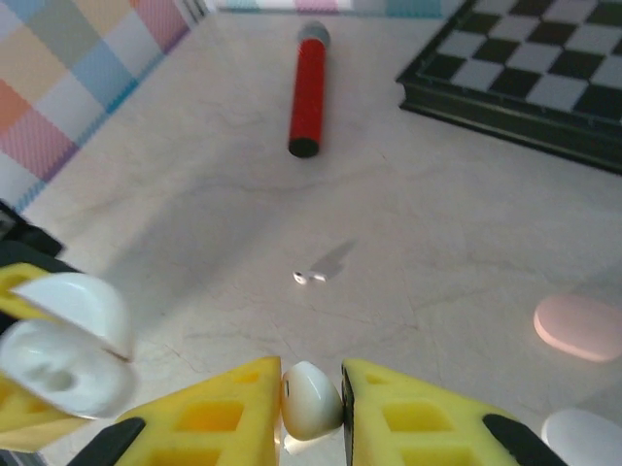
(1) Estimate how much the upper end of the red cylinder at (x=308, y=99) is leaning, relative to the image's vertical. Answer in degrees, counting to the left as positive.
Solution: -5
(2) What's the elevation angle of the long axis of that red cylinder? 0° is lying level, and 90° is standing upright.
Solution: 2°
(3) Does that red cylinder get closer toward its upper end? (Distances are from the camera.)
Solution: No
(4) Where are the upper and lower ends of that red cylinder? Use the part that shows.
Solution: (x=313, y=36) and (x=303, y=157)
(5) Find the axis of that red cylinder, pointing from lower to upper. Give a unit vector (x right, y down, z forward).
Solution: [0.05, -0.88, 0.48]
